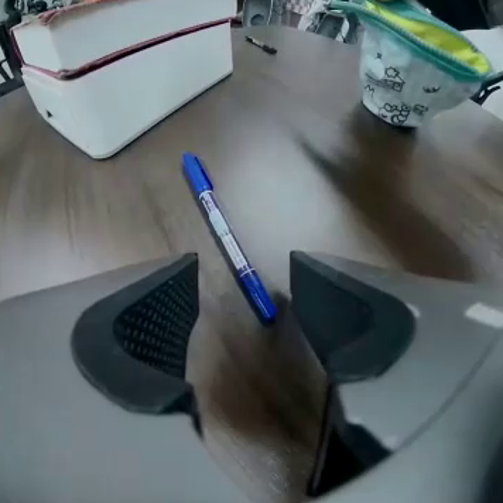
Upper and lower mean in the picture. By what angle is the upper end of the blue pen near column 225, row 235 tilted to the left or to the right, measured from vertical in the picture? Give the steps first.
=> Ends: upper column 185, row 152; lower column 272, row 322
Result: To the left by 27 degrees
